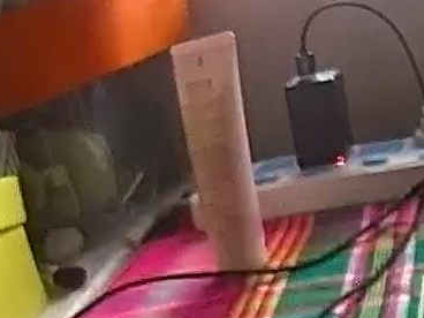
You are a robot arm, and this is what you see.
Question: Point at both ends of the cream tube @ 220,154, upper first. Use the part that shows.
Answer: 199,37 and 246,271

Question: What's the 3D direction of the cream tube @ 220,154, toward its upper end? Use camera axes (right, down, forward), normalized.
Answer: x=-0.25, y=-0.96, z=-0.10

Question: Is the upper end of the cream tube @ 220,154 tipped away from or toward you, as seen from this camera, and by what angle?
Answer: toward me by 6°

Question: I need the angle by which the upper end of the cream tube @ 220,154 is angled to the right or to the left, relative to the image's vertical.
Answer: to the left by 11°

